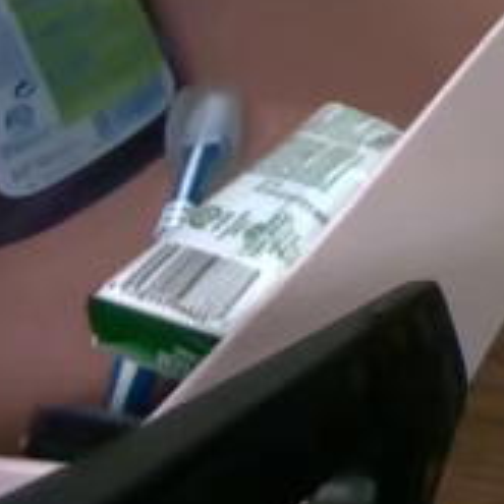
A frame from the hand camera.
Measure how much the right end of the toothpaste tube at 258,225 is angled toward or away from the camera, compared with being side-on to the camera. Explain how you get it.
Ends: right 377,114; left 118,356
Axis, left to right (right, down, forward): x=0.57, y=-0.65, z=0.50
Result: Away from the camera by 32°.
